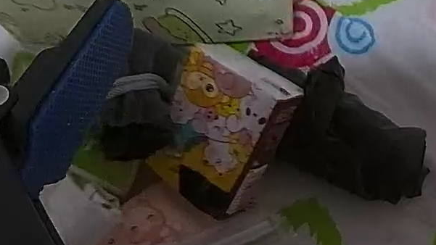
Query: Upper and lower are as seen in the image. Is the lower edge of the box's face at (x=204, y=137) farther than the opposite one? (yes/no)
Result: yes
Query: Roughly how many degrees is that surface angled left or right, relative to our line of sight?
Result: 31 deg left
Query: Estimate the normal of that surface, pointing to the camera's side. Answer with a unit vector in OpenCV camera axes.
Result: (-0.47, 0.24, -0.85)
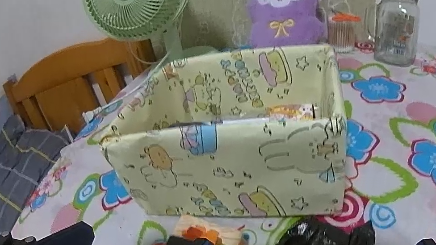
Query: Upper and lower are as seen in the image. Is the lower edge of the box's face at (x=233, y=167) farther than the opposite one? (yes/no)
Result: yes
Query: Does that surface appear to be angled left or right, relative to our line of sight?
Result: left
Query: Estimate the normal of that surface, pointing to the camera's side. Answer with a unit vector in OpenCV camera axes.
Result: (-0.25, 0.56, -0.79)
